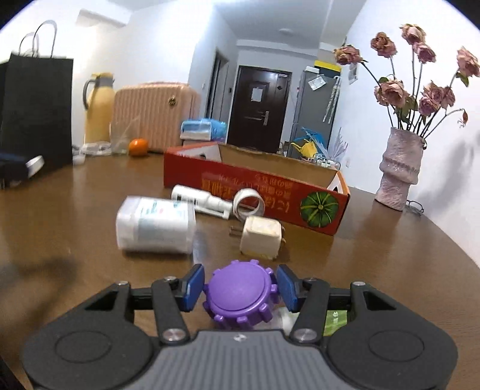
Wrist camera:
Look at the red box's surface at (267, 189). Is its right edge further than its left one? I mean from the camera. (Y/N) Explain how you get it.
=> Normal (right, down, forward): x=-0.35, y=0.29, z=-0.89
Result: N
